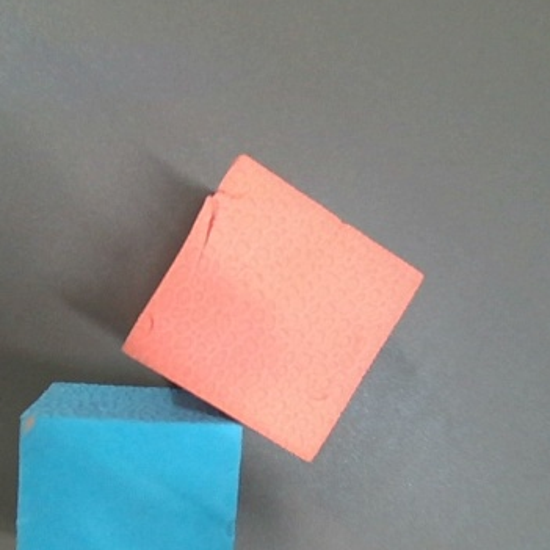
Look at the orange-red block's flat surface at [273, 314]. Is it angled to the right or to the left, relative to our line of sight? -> Right
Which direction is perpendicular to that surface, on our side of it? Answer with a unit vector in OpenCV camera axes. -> (0.19, -0.05, -0.98)
